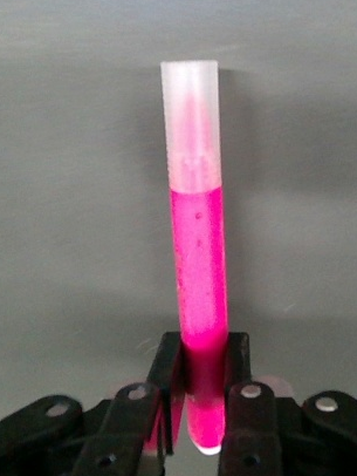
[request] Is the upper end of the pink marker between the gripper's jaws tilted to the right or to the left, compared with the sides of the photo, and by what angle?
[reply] 3° left
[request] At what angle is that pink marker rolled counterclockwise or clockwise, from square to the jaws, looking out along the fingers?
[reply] 0°
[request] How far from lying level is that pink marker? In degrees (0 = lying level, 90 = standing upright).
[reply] 7°
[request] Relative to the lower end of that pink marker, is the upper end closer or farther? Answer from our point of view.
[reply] closer
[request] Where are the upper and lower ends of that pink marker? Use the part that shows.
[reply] 190,62 and 209,454
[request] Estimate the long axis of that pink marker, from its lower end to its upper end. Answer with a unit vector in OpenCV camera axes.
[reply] [-0.06, -0.95, -0.30]
